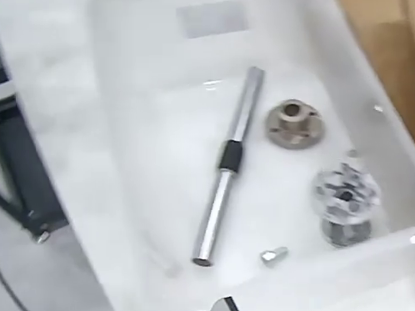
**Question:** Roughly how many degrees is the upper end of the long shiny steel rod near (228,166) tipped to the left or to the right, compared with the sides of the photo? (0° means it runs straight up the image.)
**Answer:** 16° right.

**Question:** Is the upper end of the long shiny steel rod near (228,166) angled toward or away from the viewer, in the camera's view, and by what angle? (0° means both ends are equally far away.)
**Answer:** 34° away.

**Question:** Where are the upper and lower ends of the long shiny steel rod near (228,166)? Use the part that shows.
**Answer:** (256,67) and (201,265)

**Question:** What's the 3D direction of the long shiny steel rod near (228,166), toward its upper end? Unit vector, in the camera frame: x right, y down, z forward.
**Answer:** x=0.25, y=-0.80, z=0.55

